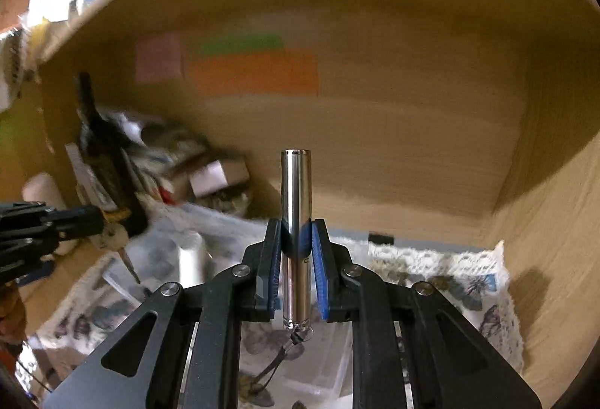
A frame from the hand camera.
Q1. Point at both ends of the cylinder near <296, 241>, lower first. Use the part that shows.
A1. <297, 332> and <295, 149>

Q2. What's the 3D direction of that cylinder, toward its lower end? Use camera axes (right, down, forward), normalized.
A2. x=0.01, y=1.00, z=0.04

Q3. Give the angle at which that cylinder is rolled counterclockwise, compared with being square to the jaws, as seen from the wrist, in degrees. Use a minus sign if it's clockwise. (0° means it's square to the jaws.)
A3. 1

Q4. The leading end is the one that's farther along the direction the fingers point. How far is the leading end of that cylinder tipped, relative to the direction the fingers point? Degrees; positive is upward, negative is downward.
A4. 69

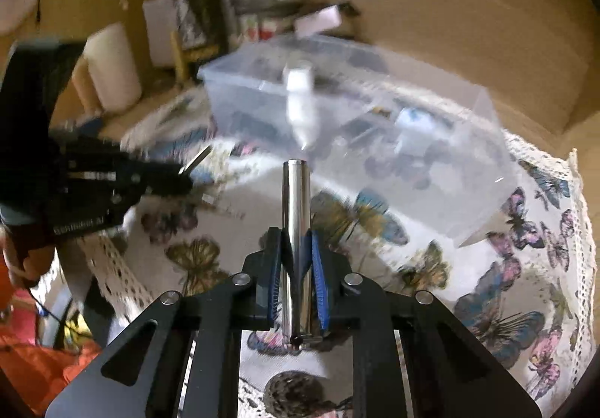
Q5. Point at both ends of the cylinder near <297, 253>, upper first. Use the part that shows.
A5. <295, 159> and <298, 346>

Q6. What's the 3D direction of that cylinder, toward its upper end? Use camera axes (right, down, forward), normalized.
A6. x=-0.02, y=-0.99, z=0.13

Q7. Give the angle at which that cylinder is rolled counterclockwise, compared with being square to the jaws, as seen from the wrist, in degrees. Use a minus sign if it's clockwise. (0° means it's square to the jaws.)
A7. 1

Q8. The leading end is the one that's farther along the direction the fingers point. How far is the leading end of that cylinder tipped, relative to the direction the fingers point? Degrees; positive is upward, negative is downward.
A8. 60

